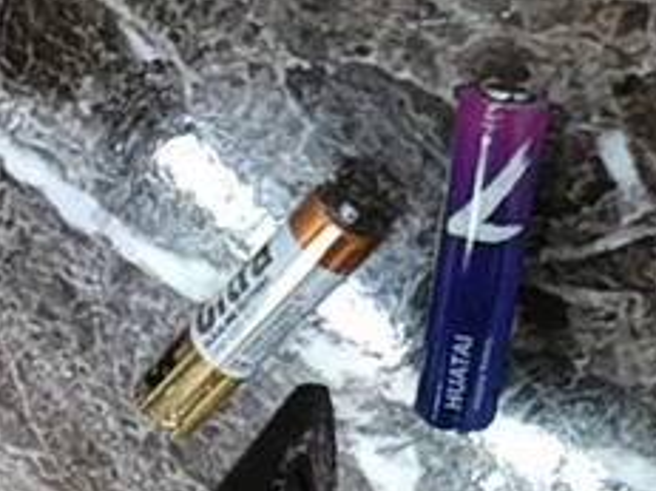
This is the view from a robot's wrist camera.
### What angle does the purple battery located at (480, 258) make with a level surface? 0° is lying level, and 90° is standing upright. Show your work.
Ends: upper (505, 86); lower (455, 431)
Axis, lower to upper (right, down, forward): [0.10, -0.92, -0.37]
Up: [-0.30, 0.34, -0.89]
Result: 1 degree

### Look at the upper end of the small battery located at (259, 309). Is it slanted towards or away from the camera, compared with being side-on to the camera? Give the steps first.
Ends: upper (366, 197); lower (150, 420)
Axis, lower to upper (right, down, forward): [0.62, -0.65, -0.44]
Result: towards

